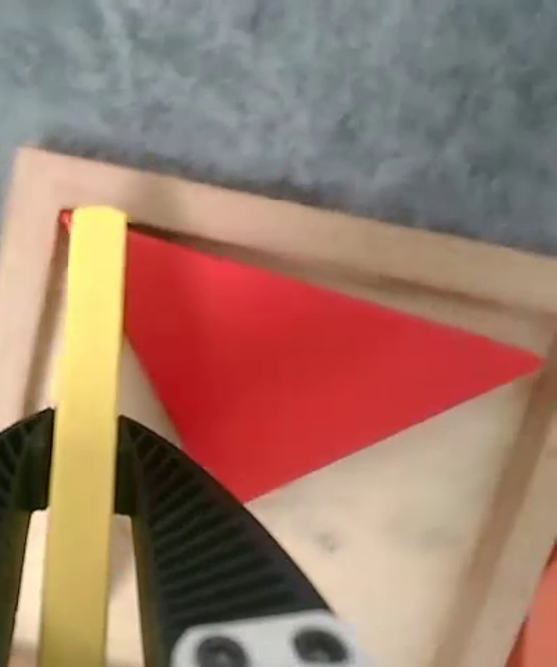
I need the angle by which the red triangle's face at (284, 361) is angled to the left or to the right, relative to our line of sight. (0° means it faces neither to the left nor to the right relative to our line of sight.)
10° right.
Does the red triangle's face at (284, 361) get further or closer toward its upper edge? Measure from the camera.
Closer.
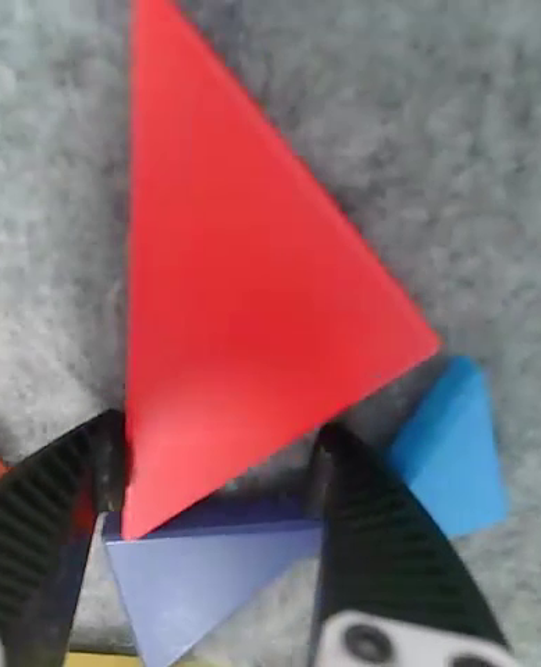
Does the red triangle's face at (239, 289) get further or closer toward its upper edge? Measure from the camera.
Closer.
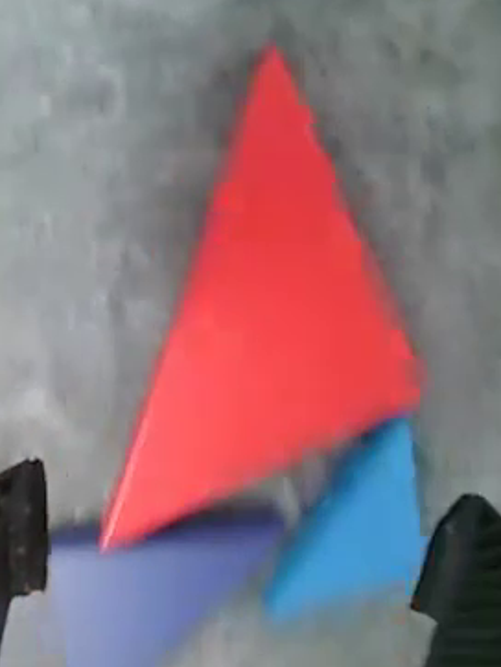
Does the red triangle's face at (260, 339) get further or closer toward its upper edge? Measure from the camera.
Closer.
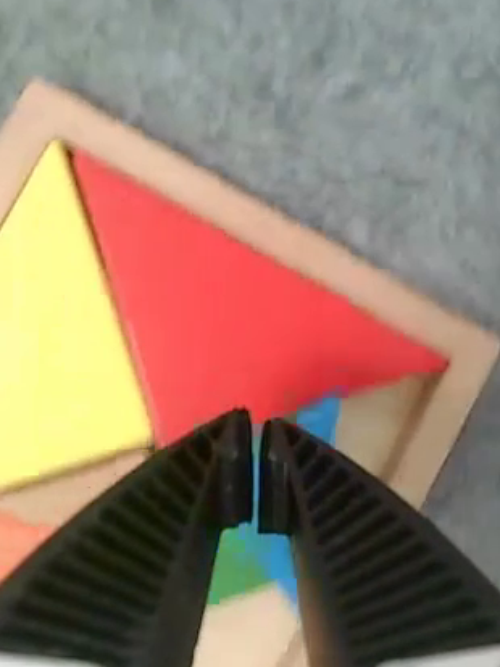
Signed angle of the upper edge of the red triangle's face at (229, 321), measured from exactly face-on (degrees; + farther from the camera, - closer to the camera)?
1
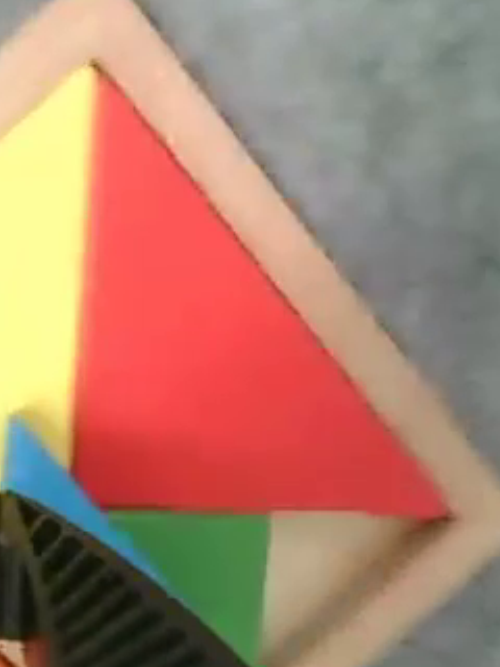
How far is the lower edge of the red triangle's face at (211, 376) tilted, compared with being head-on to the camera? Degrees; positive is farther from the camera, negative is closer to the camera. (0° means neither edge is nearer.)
12
